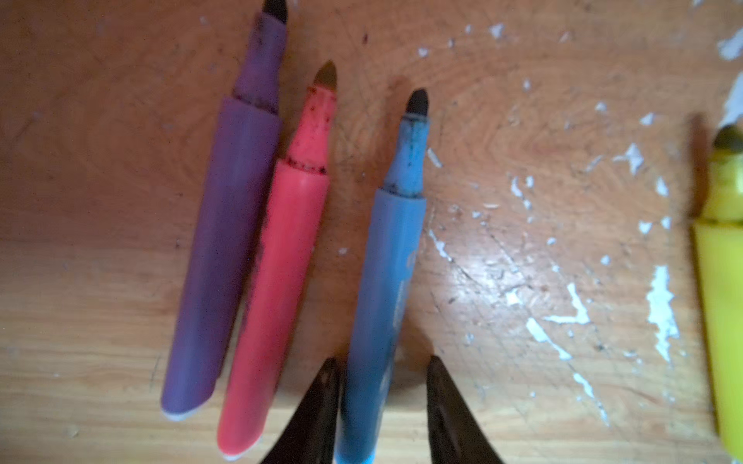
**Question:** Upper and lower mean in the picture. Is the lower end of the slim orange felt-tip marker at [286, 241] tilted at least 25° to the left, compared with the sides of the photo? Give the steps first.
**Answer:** Ends: lower [236, 459]; upper [329, 60]
Result: No.

